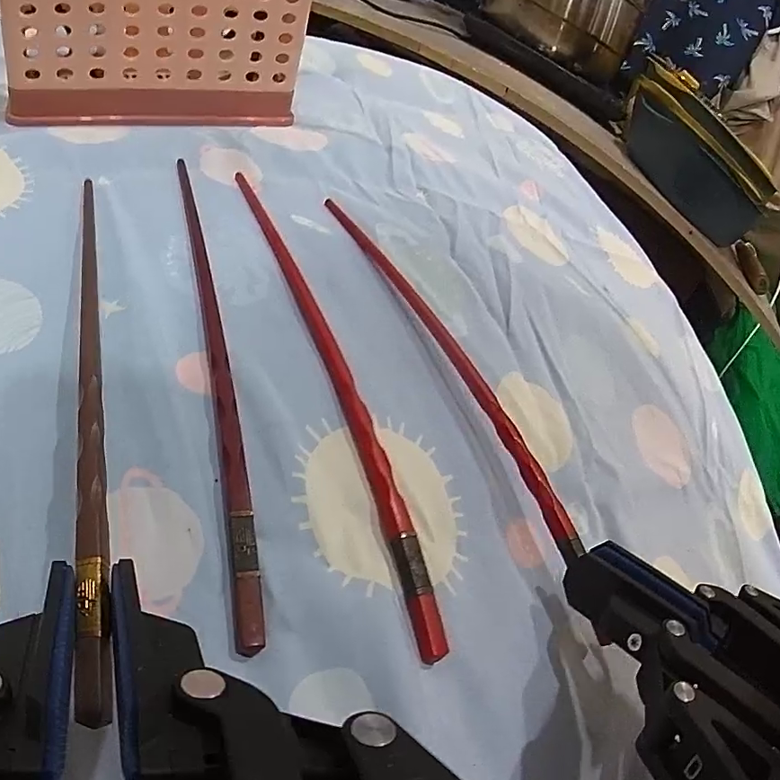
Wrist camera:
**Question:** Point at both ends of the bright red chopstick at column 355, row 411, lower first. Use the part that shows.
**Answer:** column 436, row 662 and column 237, row 173

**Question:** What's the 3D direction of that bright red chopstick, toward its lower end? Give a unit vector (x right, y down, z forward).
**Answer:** x=0.38, y=0.79, z=-0.49

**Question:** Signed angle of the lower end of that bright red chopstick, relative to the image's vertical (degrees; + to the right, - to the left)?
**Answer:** 22

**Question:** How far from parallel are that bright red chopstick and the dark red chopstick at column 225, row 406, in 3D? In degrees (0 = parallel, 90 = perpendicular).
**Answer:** 7°

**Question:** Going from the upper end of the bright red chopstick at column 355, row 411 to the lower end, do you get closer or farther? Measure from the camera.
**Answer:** Closer

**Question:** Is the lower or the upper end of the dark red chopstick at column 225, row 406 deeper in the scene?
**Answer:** Upper

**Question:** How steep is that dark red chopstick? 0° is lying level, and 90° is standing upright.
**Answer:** 1°

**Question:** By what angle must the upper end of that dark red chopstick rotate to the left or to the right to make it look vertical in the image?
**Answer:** Turn it right by 8°

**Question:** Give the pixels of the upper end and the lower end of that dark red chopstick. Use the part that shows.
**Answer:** column 180, row 160 and column 251, row 655

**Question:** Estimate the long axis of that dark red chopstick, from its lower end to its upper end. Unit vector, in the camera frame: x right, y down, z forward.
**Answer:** x=-0.28, y=-0.79, z=0.55

